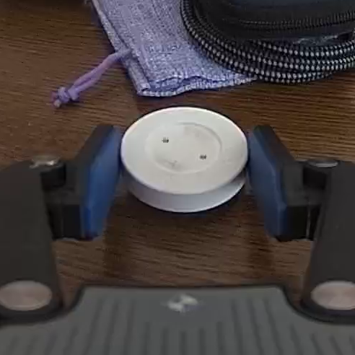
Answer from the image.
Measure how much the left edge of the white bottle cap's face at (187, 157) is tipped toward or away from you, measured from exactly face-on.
1 degree away from me.

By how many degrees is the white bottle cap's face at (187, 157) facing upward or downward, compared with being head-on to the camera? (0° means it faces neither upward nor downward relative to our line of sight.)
45 degrees upward.

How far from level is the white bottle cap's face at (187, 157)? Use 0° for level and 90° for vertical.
3 degrees.

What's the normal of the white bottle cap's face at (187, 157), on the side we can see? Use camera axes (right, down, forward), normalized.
(-0.03, -0.68, -0.73)

